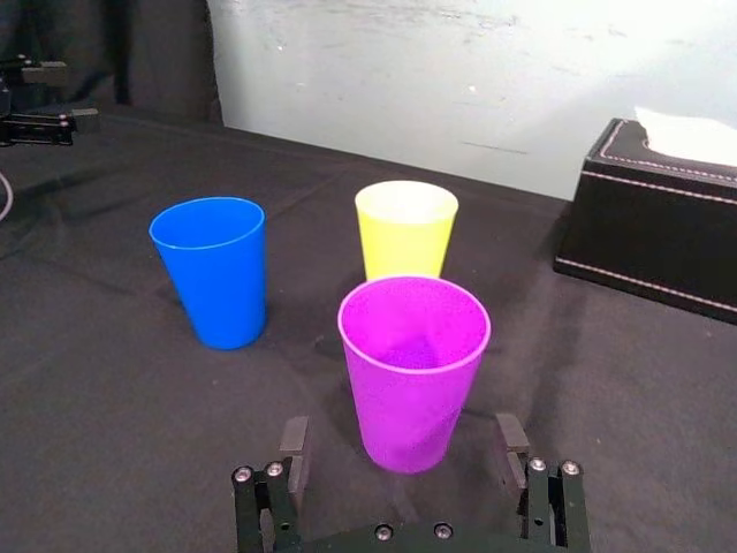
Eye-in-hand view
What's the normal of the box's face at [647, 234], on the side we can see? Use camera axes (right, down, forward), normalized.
[-0.54, 0.49, -0.68]
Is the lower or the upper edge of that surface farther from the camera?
the lower edge
